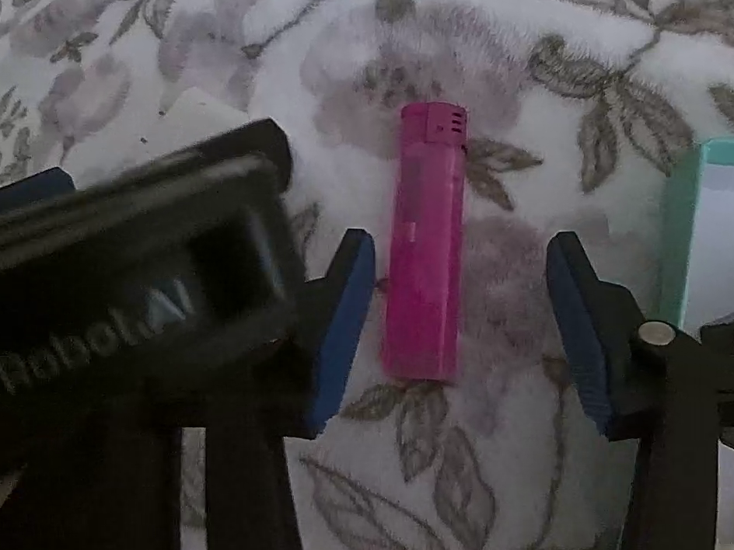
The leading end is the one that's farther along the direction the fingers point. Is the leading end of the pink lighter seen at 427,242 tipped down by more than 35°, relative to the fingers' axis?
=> No.
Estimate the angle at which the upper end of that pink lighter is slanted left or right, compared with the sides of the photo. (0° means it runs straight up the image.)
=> 4° right.
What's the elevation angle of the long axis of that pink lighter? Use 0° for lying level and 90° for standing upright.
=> 0°.
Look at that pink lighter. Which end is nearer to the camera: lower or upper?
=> Lower.
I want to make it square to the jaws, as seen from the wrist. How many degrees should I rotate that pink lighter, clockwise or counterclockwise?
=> Turn it 4° counterclockwise.
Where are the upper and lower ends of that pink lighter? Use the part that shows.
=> 437,101 and 418,382
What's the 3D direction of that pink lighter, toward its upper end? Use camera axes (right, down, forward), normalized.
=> (0.10, -0.99, 0.10)
